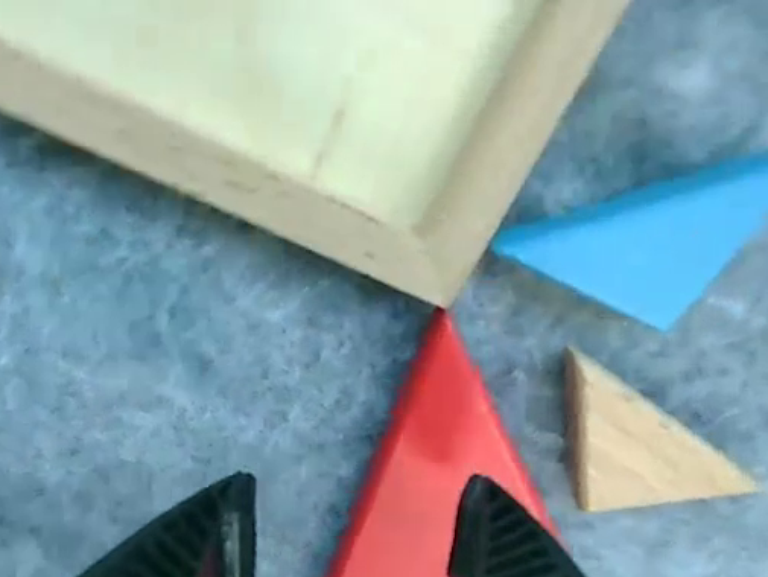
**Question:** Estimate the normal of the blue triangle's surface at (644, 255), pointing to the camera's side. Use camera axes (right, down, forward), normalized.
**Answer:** x=0.08, y=0.34, z=-0.94

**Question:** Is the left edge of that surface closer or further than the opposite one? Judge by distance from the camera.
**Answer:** closer

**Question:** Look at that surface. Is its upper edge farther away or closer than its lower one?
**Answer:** closer

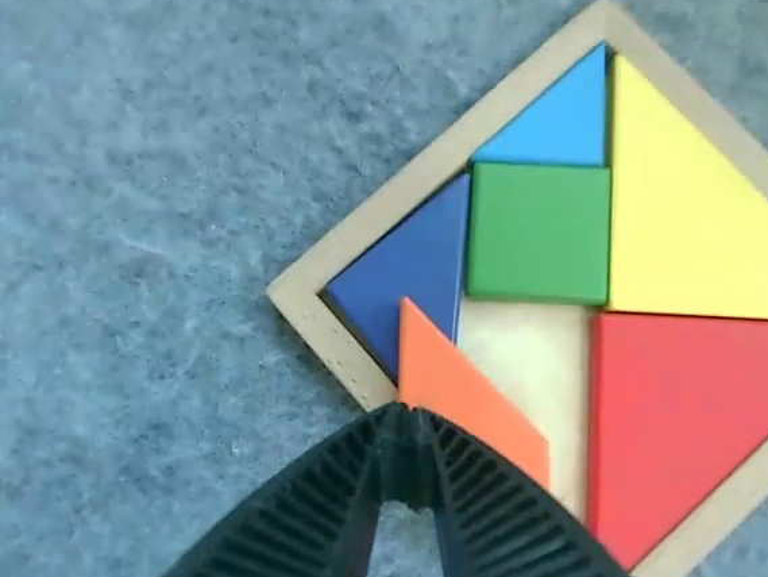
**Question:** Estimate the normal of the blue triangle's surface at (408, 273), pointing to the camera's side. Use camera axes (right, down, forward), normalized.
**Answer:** x=-0.10, y=-0.16, z=-0.98

